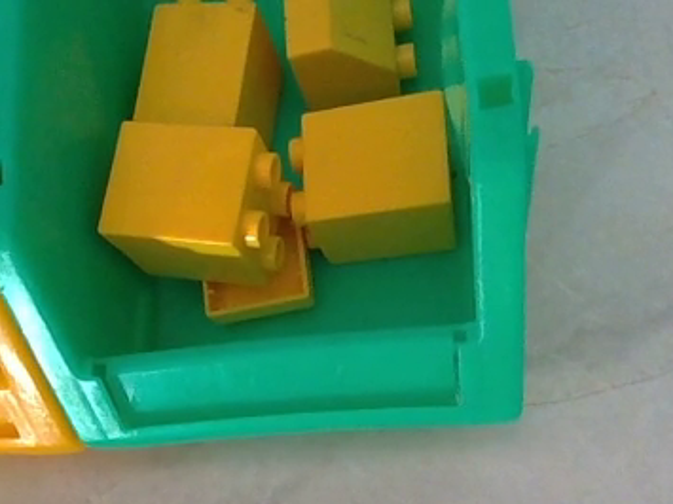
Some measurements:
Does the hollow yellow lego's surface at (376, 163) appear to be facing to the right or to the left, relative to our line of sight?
left

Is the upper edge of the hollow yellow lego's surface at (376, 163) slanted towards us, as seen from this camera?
no

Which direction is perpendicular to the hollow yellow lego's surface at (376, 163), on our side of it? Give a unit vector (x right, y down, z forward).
(-0.22, -0.36, -0.91)

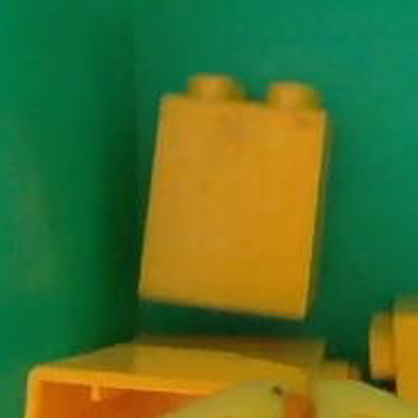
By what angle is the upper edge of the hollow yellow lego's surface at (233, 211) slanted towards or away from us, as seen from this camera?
2 degrees towards

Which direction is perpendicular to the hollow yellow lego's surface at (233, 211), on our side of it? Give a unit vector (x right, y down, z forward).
(-0.14, 0.03, -0.99)

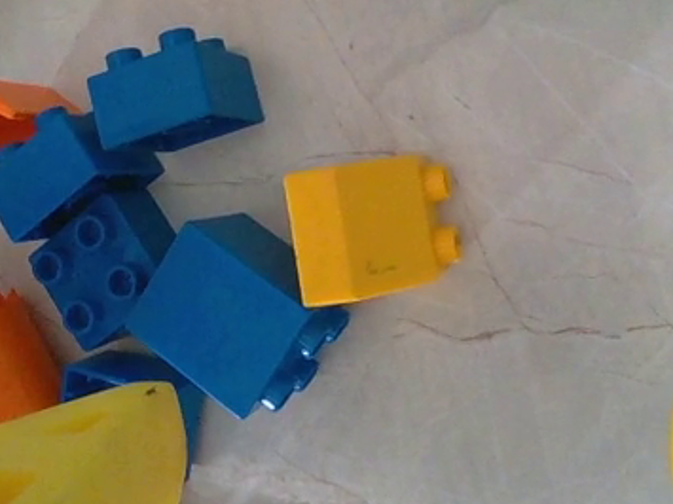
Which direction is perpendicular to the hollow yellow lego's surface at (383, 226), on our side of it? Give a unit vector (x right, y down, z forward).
(0.42, -0.02, -0.91)

